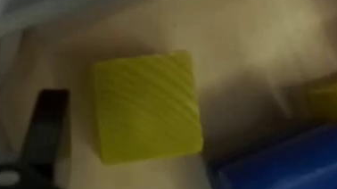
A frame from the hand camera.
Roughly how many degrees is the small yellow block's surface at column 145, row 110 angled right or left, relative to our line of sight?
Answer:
Right by 4 deg
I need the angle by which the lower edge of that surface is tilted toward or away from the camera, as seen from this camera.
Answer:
Toward the camera by 1 deg
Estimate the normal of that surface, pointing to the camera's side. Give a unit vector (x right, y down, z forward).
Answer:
[0.10, -0.04, -0.99]
